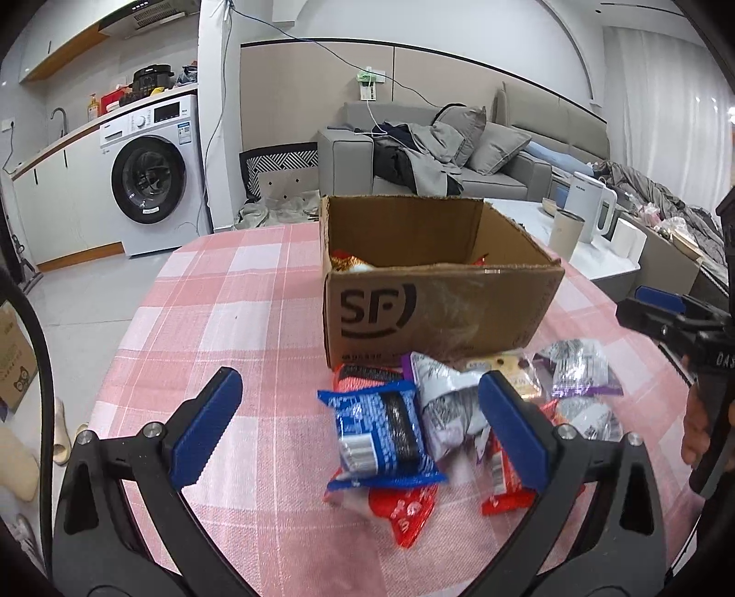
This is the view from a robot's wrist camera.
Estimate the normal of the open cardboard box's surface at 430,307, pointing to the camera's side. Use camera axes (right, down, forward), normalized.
(0.10, 0.55, -0.83)
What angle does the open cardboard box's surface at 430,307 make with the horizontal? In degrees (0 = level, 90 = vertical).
86°
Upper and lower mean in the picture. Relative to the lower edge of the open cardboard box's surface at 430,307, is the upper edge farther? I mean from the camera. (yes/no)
no
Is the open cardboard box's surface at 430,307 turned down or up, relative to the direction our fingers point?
down
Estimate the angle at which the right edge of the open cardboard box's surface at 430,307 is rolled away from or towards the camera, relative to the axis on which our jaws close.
away from the camera by 4°
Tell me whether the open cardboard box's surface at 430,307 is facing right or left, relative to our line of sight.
right
